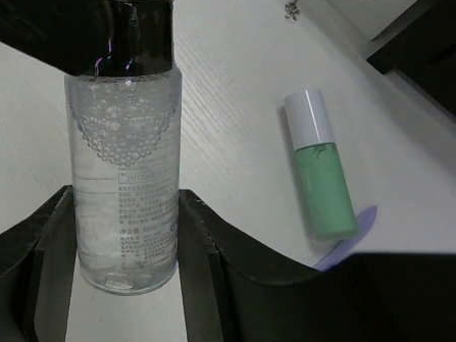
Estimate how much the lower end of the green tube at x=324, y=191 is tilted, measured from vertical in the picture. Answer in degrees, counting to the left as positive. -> -12
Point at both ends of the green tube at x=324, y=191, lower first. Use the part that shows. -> x=335, y=240 and x=315, y=145
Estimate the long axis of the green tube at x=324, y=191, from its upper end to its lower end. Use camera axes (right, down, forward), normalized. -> (0.15, 0.98, -0.10)
